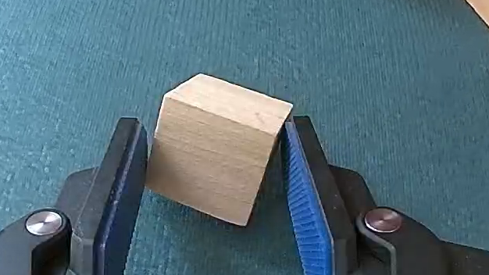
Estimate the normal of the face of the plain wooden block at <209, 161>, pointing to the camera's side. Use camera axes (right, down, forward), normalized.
x=-0.22, y=0.32, z=-0.92

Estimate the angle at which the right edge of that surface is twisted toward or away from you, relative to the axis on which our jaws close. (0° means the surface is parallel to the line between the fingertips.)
Toward by 16 degrees

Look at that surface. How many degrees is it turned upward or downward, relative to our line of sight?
Down by 22 degrees

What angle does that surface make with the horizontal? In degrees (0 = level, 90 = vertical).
48 degrees

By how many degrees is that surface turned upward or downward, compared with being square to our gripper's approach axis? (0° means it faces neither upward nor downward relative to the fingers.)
Up by 11 degrees

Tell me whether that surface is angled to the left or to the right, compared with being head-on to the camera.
Left

